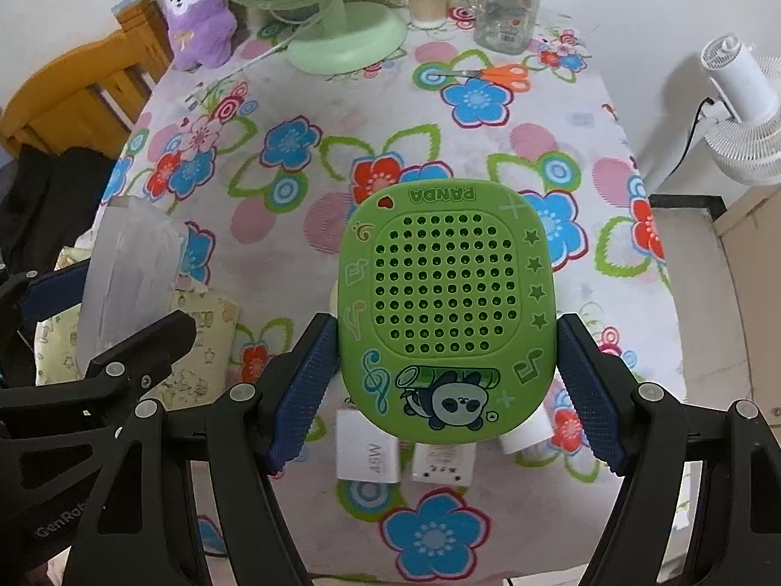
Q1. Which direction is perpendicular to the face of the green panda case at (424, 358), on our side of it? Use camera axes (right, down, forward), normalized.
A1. [-0.17, -0.11, -0.98]

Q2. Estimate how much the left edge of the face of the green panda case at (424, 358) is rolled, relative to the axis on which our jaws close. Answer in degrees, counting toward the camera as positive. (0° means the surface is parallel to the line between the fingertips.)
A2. -1

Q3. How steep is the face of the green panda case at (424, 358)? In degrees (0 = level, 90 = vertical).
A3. 10 degrees

